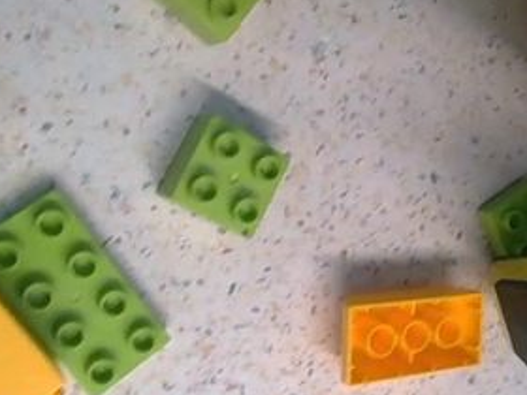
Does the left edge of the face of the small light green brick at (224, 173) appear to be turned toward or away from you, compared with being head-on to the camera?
Toward me.
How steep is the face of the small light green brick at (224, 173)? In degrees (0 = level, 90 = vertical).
1°.
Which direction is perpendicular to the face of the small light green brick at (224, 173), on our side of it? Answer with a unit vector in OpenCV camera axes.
x=0.36, y=0.08, z=-0.93
